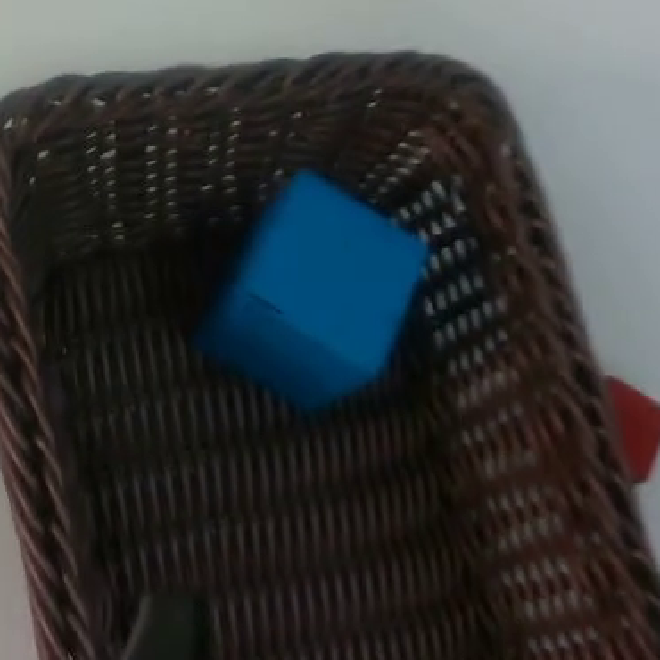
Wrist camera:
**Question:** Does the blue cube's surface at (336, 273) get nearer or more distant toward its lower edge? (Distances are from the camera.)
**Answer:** nearer

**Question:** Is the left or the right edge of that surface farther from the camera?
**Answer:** the right edge

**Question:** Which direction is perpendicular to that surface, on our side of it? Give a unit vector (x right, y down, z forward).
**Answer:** x=0.41, y=-0.28, z=-0.87

